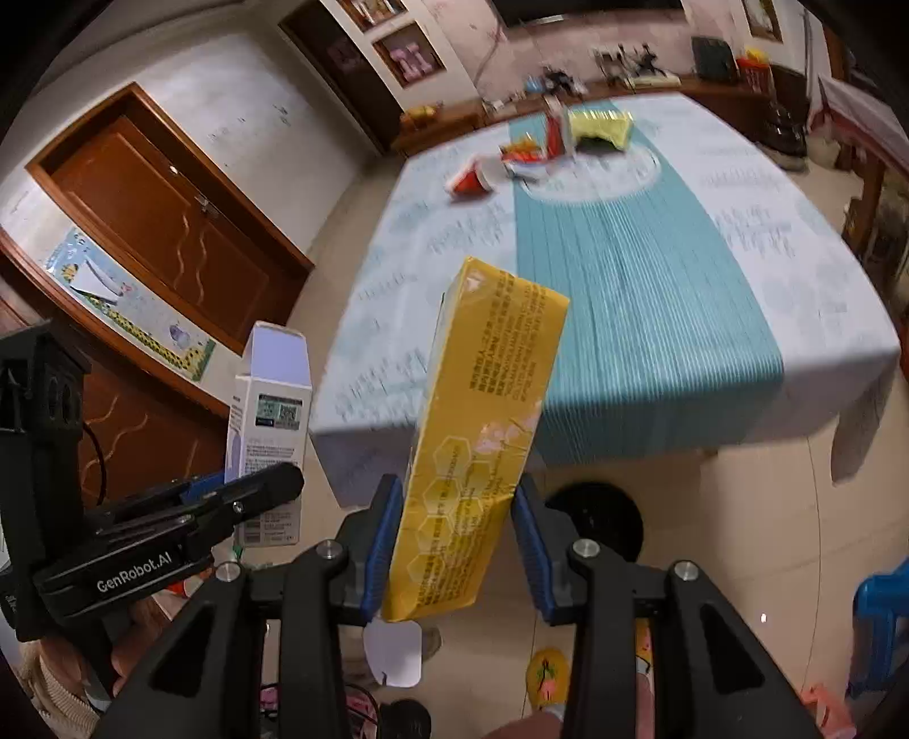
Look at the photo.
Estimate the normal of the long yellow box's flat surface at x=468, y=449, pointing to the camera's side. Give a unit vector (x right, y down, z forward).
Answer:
x=0.33, y=0.10, z=-0.94
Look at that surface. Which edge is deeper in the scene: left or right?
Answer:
The right edge.
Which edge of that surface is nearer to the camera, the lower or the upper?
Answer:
The upper edge.
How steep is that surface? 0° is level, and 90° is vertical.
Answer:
59°.
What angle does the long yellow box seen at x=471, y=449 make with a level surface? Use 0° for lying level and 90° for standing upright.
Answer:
25°.
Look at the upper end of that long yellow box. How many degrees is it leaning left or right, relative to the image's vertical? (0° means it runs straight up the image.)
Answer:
13° right.
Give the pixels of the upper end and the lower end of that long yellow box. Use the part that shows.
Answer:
x=512, y=265 and x=425, y=630
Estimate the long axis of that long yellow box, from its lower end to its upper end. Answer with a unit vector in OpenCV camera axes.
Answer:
x=0.21, y=-0.98, z=-0.03
